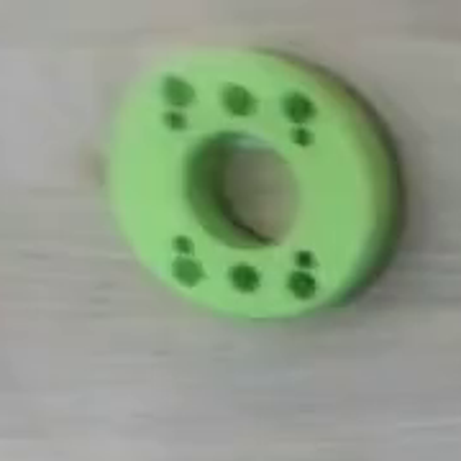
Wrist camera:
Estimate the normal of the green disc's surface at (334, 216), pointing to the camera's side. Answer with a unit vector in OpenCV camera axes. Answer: x=-0.49, y=0.12, z=-0.86
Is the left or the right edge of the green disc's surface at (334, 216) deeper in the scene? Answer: The left edge.
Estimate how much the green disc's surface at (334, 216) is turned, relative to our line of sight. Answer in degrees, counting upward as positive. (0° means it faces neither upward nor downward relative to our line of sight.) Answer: -6
